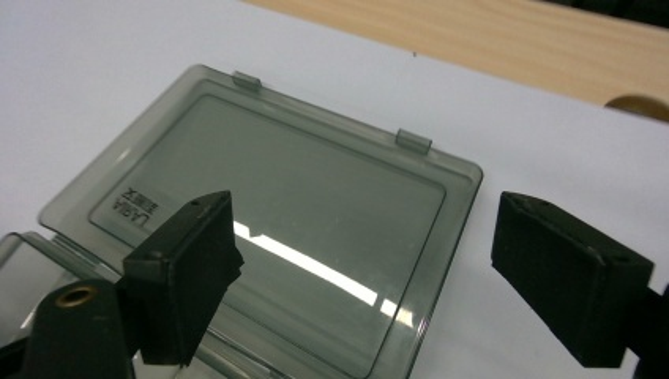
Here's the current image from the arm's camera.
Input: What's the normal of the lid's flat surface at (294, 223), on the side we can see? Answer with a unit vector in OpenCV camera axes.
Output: x=-0.12, y=-0.37, z=-0.92
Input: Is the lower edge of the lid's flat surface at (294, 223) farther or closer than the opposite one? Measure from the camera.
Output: closer
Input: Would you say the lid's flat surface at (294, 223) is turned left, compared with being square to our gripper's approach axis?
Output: yes
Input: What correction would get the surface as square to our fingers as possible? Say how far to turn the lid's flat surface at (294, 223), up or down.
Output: turn it down by 40°
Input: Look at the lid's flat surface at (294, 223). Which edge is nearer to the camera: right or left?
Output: right
